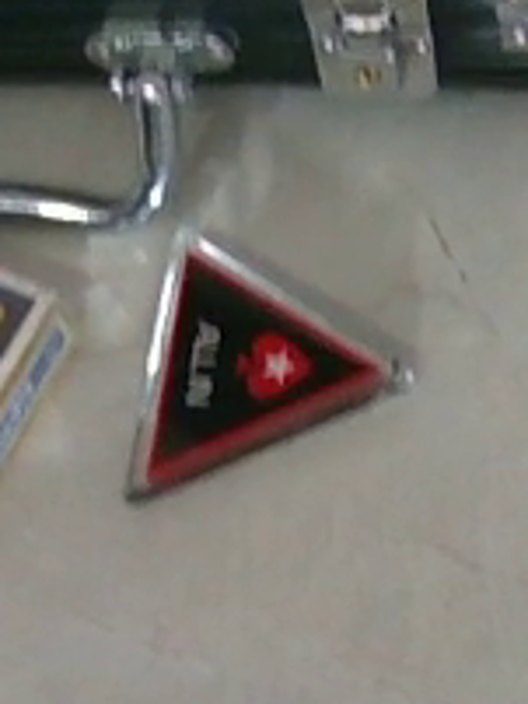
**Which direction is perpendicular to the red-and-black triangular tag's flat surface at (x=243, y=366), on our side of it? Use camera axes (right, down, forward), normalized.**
[-0.19, -0.45, -0.87]

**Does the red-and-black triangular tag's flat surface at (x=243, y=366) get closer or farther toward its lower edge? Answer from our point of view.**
closer

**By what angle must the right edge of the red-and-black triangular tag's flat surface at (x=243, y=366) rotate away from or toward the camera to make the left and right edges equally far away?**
turn it away from the camera by 13°

